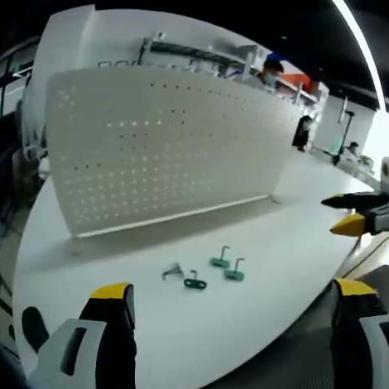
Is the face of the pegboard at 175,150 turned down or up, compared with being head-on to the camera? Down.
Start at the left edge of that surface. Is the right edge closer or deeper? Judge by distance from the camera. Deeper.
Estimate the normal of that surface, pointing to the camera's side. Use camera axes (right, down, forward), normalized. (0.43, 0.51, -0.75)
